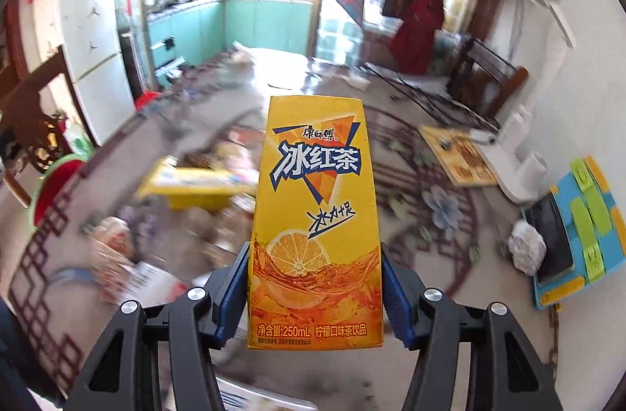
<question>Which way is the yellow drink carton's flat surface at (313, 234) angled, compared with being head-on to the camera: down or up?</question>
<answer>Up</answer>
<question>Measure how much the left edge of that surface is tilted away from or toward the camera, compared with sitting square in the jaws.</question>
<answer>Toward by 4 degrees</answer>
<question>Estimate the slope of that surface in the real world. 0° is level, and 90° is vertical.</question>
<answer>16 degrees</answer>
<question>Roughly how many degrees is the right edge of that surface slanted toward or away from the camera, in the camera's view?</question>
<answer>Away by 5 degrees</answer>
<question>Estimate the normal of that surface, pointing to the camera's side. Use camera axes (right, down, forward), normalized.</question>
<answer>(0.08, -0.34, -0.94)</answer>
